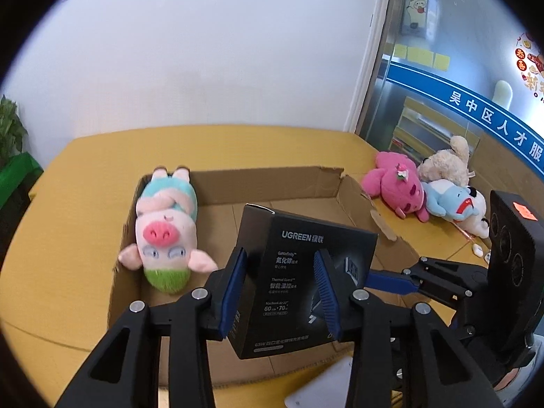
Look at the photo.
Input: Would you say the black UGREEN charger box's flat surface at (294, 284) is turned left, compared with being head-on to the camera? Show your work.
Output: Normal (right, down, forward): (0.44, 0.07, -0.90)
Result: no
